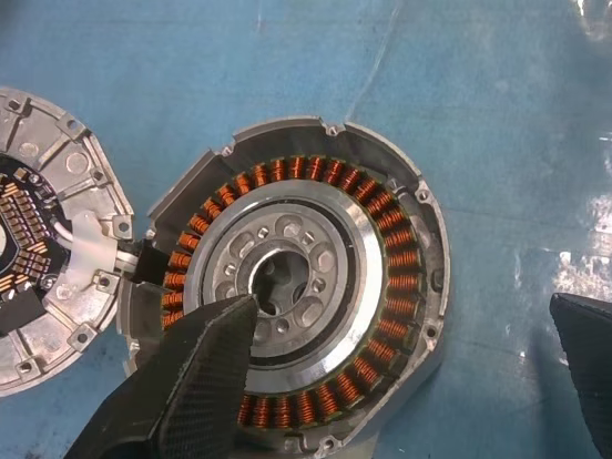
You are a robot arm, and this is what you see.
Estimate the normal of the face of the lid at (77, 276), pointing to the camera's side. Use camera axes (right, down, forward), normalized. (-0.20, -0.18, -0.96)
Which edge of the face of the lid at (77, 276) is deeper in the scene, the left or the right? The left edge
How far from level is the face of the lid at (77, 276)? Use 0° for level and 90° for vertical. 17°
